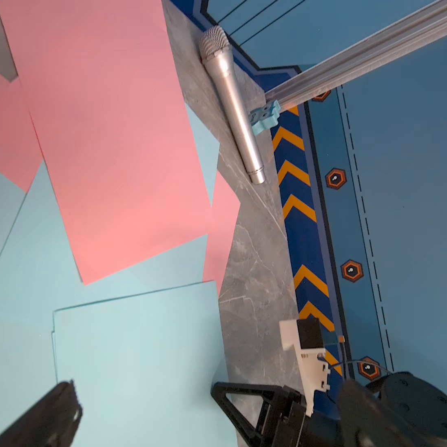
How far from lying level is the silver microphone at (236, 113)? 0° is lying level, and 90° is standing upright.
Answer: 4 degrees.
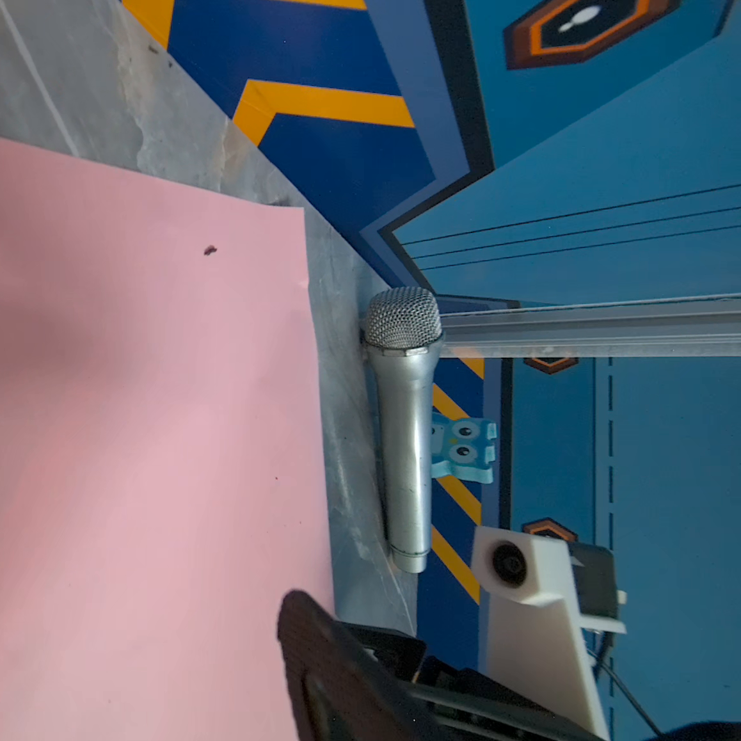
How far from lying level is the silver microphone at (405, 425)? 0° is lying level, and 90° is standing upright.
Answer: 4 degrees.
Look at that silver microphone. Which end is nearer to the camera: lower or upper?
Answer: Upper.
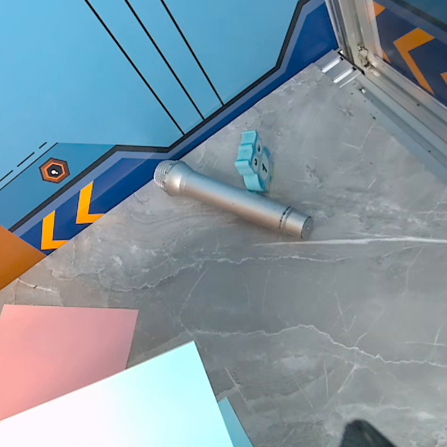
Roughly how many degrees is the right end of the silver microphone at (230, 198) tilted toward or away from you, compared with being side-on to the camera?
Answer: 33 degrees toward.
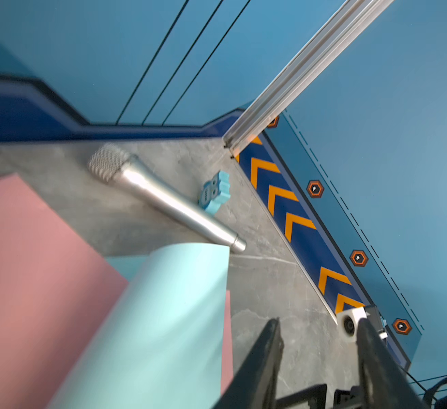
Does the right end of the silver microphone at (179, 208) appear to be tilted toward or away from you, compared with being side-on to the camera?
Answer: Away.
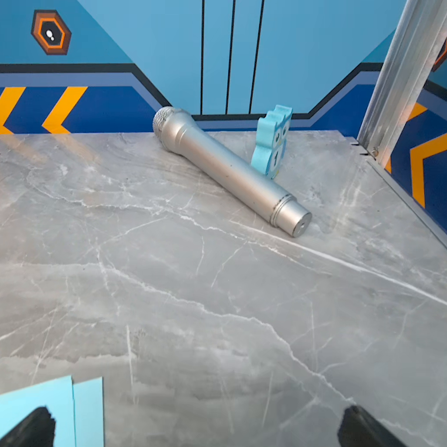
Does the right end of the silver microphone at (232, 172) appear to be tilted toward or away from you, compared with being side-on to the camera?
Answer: Toward.
